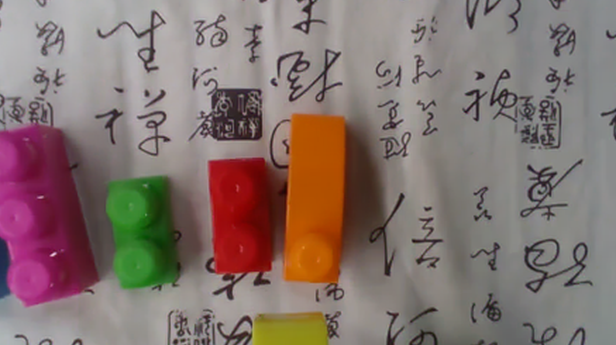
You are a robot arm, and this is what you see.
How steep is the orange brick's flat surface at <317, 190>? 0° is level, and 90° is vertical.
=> 15°
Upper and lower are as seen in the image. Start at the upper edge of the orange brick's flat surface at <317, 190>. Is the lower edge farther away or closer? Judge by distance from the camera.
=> closer
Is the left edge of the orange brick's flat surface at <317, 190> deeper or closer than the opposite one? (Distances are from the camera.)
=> closer
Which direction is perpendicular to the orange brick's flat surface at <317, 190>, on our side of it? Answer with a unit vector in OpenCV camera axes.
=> [0.13, -0.27, -0.95]
